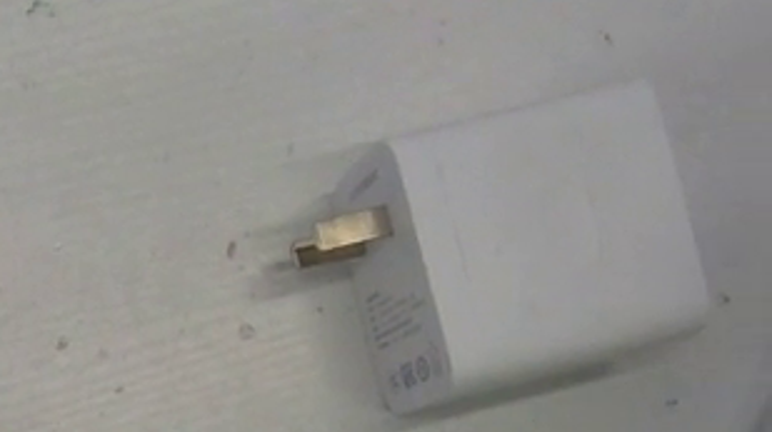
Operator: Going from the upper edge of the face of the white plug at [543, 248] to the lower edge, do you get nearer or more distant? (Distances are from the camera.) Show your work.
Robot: Normal (right, down, forward): [0.38, -0.33, -0.86]
Result: Nearer
